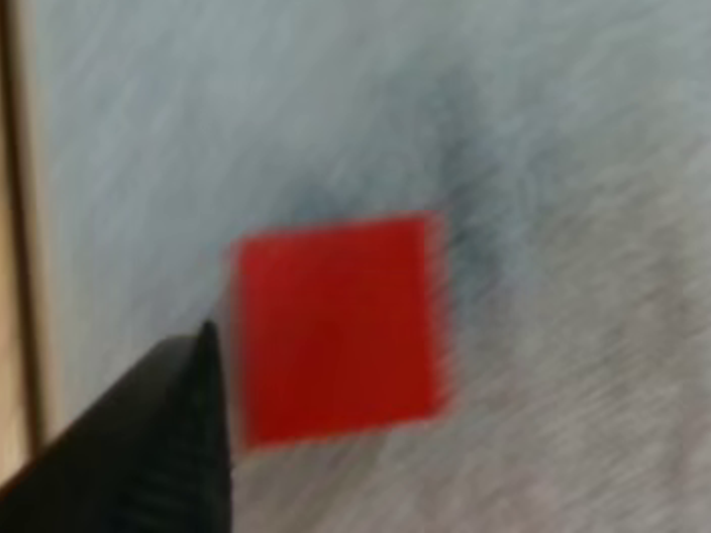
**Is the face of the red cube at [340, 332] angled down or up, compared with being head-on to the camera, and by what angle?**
down by 6 degrees

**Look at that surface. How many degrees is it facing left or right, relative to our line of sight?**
right by 2 degrees

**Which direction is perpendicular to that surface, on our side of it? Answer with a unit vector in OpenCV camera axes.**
[0.05, 0.06, -1.00]

